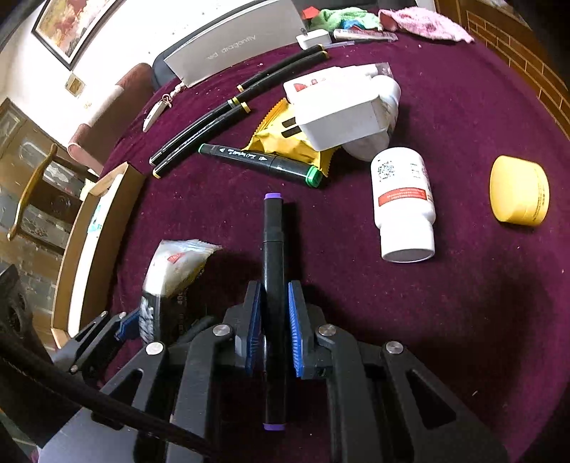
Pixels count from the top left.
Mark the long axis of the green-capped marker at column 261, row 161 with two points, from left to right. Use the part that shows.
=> column 198, row 147 and column 322, row 180
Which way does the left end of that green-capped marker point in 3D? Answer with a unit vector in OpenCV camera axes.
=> (-0.75, -0.39, 0.53)
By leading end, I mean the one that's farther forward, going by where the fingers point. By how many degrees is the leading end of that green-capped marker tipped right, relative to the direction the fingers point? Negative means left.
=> -48
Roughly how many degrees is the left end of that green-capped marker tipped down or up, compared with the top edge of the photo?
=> 15° up
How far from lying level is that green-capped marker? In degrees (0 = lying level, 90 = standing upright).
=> 1°
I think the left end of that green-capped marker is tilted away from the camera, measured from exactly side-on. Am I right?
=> yes
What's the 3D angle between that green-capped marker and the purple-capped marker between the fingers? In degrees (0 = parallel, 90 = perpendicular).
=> 52°
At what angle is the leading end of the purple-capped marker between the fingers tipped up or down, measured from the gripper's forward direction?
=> 50° up
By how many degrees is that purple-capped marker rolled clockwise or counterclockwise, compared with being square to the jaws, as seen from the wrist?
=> 1° counterclockwise
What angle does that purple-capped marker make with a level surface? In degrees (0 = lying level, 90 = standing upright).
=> 1°
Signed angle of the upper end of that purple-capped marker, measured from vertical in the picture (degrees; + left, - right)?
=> 1
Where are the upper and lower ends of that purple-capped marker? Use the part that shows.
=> column 273, row 192 and column 277, row 430
